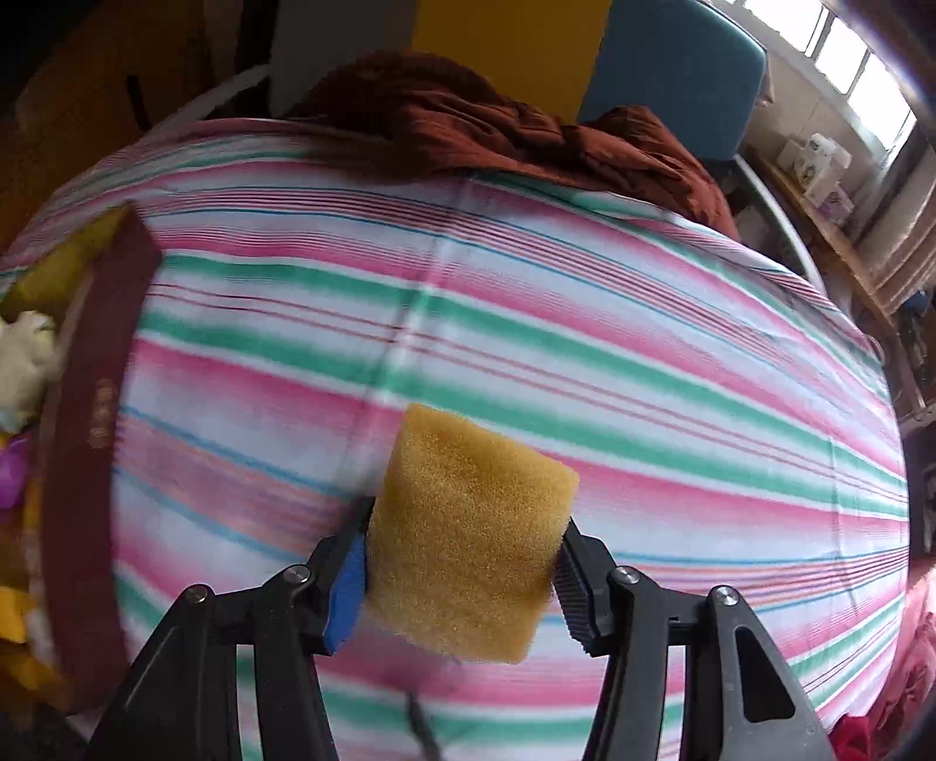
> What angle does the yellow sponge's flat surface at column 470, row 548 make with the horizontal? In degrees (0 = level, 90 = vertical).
16 degrees
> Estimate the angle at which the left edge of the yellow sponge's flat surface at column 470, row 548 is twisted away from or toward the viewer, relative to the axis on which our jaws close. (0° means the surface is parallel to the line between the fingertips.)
3 degrees away
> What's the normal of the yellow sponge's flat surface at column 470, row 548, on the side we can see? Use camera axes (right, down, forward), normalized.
x=-0.03, y=-0.28, z=-0.96
